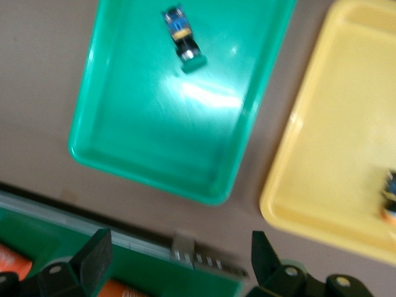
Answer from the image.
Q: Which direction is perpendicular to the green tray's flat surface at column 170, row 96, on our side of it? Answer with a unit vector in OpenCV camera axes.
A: (-0.06, 0.14, -0.99)
